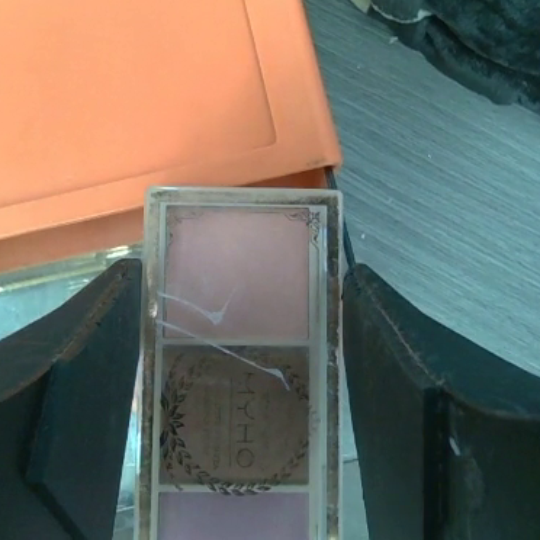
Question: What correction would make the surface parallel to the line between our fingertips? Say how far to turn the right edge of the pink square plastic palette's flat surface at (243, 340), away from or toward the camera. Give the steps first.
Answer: Normal (right, down, forward): x=0.13, y=0.13, z=-0.98
Line between the fingertips: x=1.00, y=0.00, z=0.03
Result: Turn it toward the camera by 6°.

